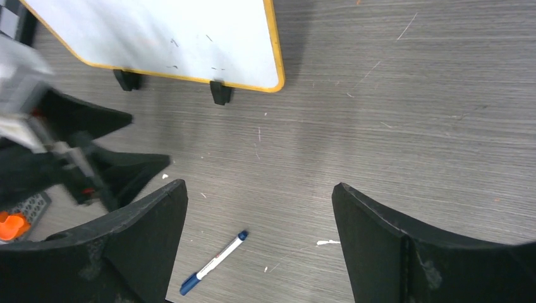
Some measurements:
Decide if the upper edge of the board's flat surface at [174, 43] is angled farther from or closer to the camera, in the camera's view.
closer

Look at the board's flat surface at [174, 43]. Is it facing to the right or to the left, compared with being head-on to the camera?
left

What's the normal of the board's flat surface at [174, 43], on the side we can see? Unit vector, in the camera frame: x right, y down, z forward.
(-0.34, 0.83, -0.44)

